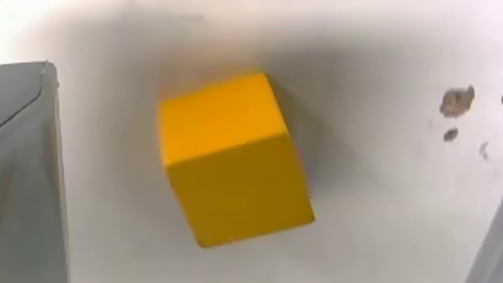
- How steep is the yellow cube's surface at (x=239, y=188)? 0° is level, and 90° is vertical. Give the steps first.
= Normal (right, down, forward): x=0.15, y=0.57, z=-0.81
Up: x=0.16, y=0.58, z=-0.80
Result: 1°.
